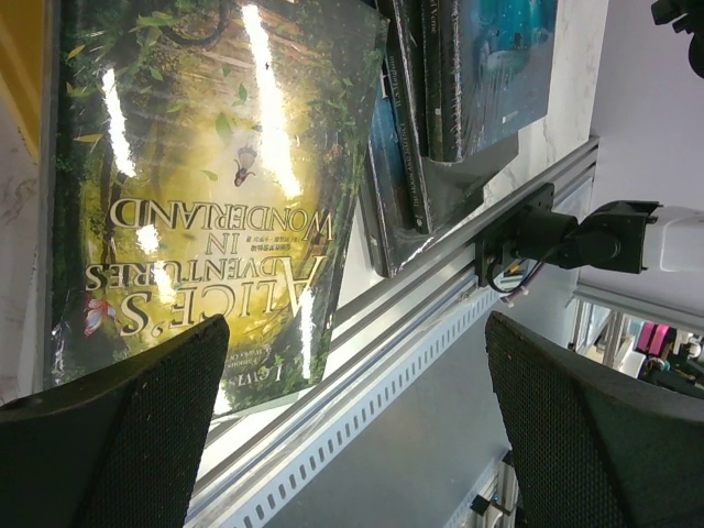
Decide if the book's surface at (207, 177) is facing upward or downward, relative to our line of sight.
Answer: downward
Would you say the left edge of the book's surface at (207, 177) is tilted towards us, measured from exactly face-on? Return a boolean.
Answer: true
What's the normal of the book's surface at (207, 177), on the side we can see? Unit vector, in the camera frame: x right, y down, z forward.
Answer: x=0.72, y=0.28, z=-0.64
